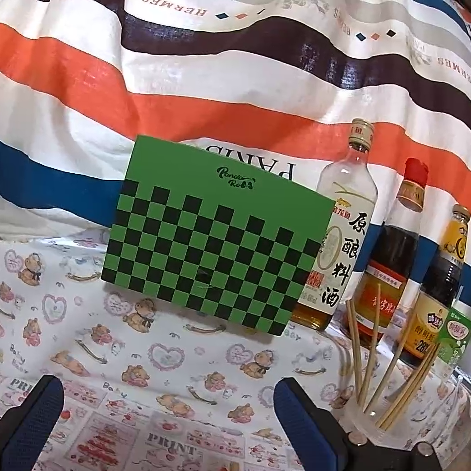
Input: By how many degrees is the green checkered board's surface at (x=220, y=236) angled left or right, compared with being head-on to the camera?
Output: Right by 3 degrees
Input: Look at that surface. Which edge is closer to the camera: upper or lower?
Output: Upper
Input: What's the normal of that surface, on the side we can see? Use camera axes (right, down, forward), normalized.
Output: [0.10, 0.14, -0.99]
